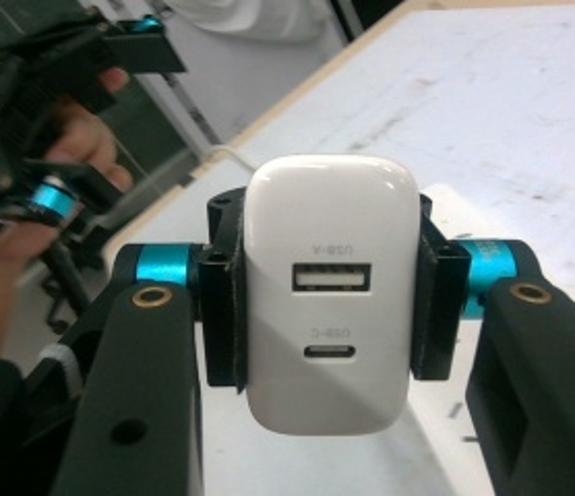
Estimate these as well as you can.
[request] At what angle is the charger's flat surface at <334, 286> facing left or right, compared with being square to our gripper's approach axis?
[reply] Left by 3 degrees.
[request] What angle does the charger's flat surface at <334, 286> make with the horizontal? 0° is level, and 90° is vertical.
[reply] 65 degrees.
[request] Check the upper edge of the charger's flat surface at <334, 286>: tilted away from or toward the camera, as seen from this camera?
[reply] Toward the camera.
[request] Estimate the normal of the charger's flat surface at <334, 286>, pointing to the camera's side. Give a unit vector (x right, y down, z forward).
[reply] (-0.03, 0.22, -0.98)
